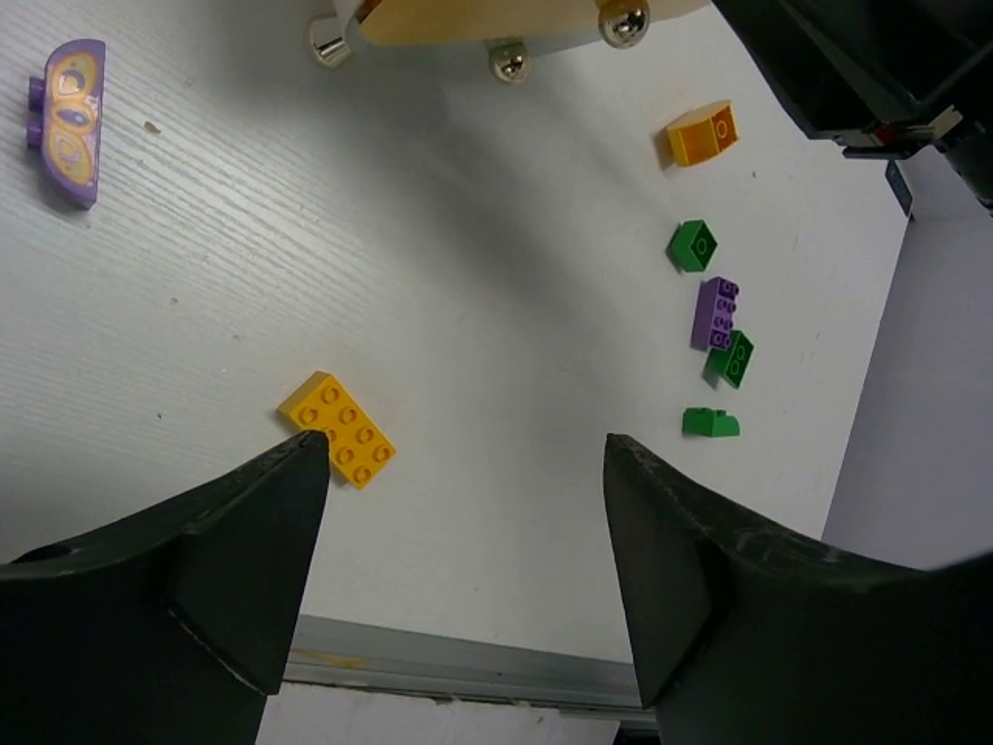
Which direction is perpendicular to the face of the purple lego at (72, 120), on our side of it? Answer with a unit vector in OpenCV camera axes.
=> x=0.62, y=0.12, z=-0.77
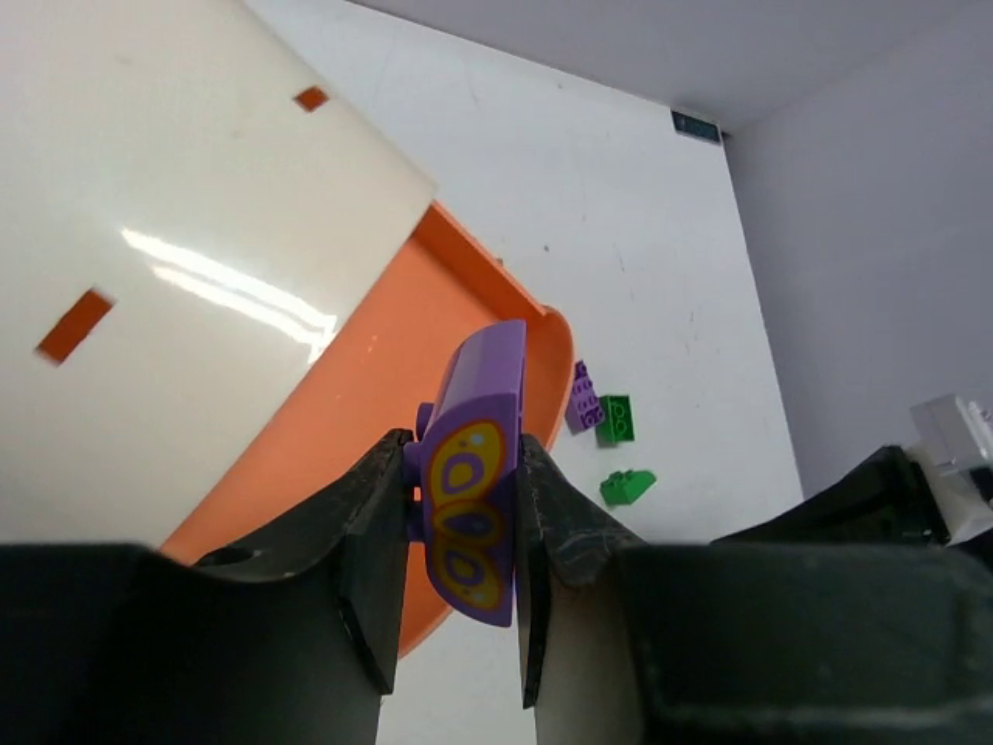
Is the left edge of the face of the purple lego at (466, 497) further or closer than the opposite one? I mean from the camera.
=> further
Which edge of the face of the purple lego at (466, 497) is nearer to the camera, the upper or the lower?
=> upper
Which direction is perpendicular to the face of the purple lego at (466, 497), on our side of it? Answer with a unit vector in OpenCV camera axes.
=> x=-0.12, y=0.27, z=-0.95
